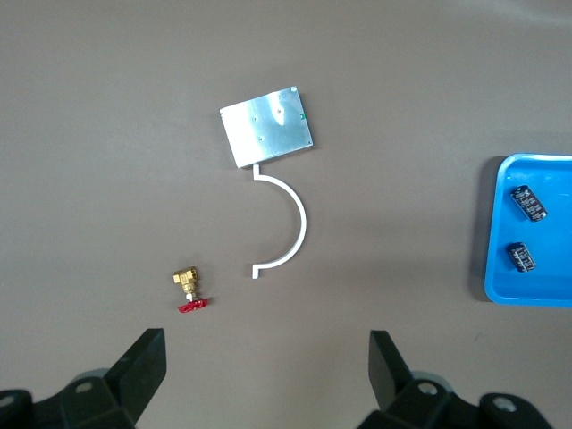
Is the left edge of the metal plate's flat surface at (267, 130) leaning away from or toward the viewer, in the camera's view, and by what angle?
3° away
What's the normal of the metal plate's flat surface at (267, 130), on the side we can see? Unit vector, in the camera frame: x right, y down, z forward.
(-0.01, 0.11, -0.99)
